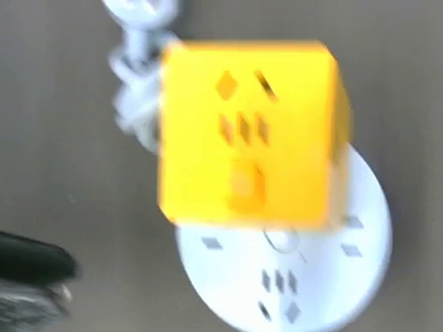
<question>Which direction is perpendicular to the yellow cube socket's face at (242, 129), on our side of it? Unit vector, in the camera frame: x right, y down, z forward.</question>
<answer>x=-0.34, y=-0.17, z=-0.93</answer>
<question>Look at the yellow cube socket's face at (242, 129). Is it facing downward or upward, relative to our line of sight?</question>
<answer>Up.</answer>
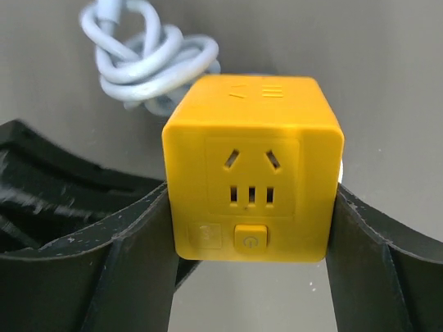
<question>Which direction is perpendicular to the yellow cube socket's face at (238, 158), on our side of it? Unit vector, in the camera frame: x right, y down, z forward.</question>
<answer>x=-0.09, y=0.43, z=-0.90</answer>
